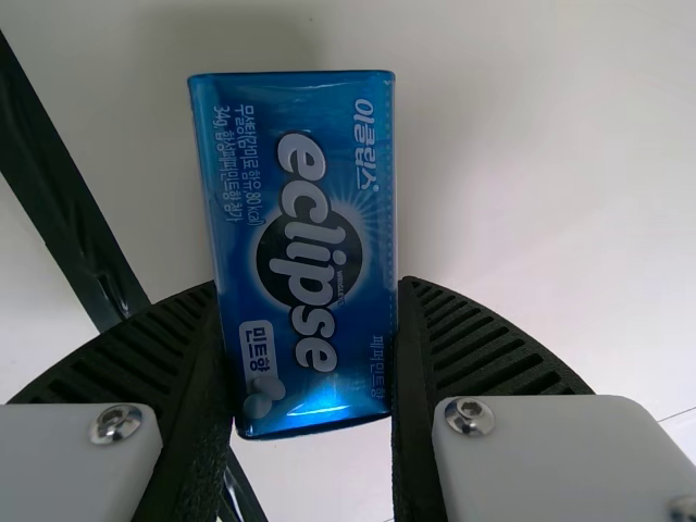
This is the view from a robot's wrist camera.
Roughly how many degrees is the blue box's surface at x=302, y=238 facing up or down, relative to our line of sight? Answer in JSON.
{"direction": "down", "degrees": 12}
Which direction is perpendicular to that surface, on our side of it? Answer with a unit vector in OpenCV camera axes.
x=0.15, y=0.26, z=-0.95
